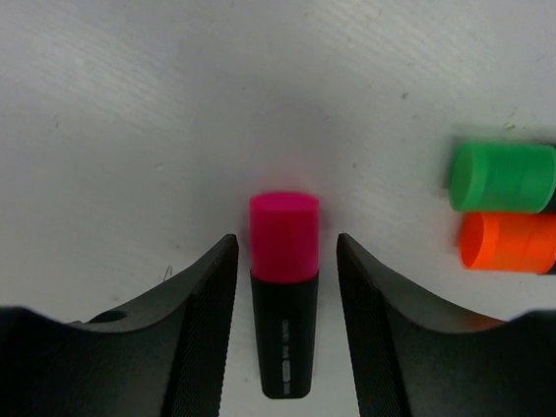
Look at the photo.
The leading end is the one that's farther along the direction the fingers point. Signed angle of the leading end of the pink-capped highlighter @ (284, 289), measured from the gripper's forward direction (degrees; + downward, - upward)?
-65
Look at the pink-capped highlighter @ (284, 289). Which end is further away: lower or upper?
Lower
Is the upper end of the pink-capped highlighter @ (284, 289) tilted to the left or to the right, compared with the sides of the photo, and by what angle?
1 degree left
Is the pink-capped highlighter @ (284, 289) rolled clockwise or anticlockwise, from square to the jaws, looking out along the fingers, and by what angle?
1 degree anticlockwise
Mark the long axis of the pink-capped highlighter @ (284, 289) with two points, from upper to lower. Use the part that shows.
(282, 192) and (286, 398)
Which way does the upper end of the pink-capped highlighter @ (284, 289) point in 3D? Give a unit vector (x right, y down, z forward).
(-0.02, -0.88, -0.47)
